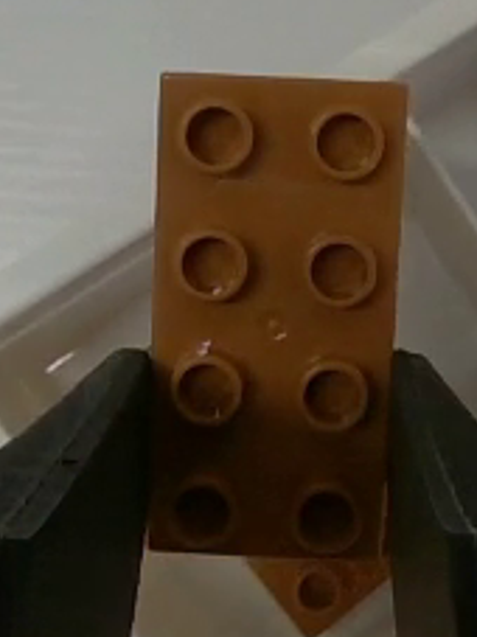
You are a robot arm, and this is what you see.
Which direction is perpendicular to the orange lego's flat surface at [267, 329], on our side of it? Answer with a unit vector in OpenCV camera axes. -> x=-0.06, y=0.11, z=-0.99
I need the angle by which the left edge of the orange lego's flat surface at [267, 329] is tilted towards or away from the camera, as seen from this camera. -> 2° away from the camera
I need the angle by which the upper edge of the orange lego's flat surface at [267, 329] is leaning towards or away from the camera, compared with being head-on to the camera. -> 7° towards the camera
